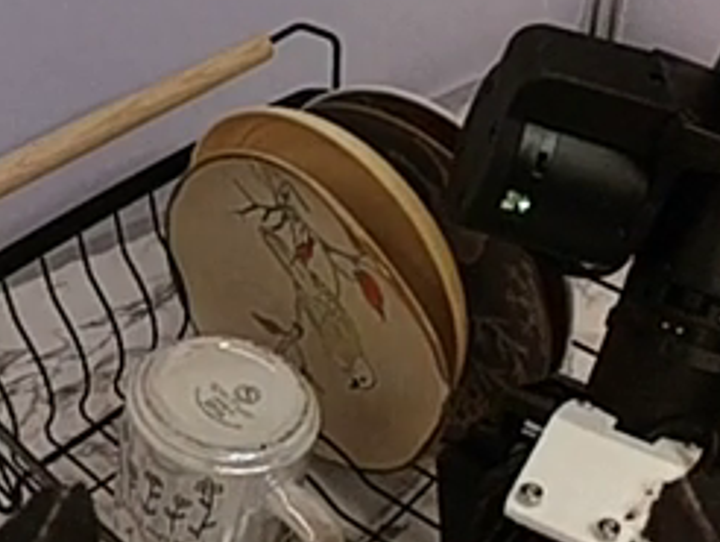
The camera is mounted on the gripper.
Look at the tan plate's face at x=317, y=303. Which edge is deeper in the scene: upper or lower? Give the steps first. Normal (right, down, forward): x=-0.65, y=0.48, z=-0.59
Result: Lower
